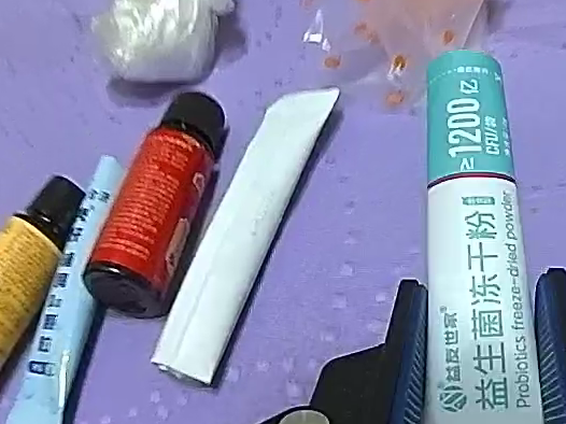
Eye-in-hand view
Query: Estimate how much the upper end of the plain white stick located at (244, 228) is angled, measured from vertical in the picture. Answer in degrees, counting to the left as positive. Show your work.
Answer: Ends: upper (314, 78); lower (182, 381)
Result: -24
